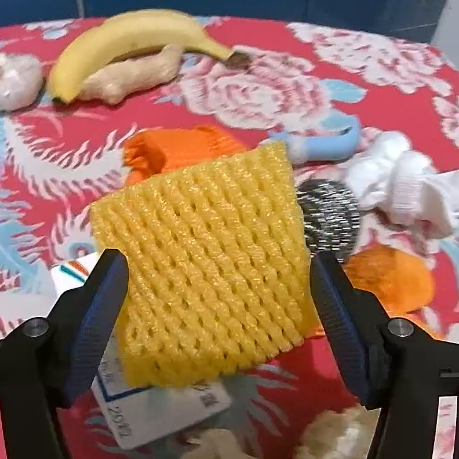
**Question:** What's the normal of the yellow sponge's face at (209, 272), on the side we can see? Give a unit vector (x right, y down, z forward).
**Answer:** (0.11, 0.04, -0.99)

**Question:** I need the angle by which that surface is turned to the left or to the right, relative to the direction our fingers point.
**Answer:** 4° right.

